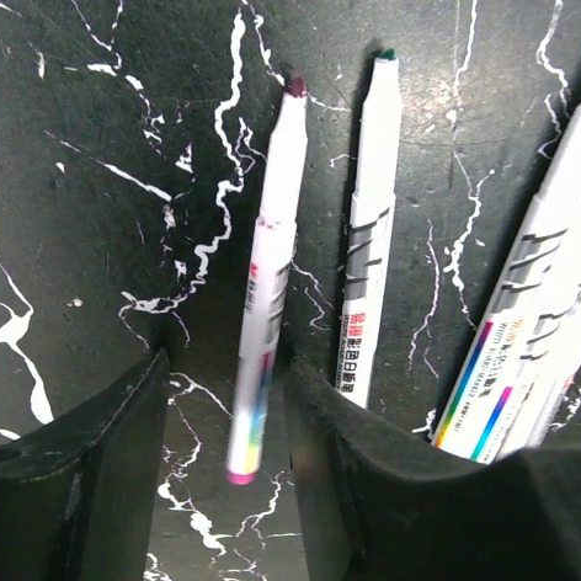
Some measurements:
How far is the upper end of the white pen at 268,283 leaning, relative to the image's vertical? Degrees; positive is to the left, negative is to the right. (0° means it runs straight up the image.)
-8
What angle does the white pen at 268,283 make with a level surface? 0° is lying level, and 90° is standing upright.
4°.
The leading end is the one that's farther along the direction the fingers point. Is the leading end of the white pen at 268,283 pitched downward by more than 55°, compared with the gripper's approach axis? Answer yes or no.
No.
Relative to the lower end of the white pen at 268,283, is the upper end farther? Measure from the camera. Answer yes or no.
No.
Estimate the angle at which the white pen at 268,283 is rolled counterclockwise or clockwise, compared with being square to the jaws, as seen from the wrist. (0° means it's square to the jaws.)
5° clockwise.
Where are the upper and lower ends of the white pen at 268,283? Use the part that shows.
297,75 and 238,484
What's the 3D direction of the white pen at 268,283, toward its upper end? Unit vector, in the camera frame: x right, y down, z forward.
x=0.15, y=-0.86, z=-0.49
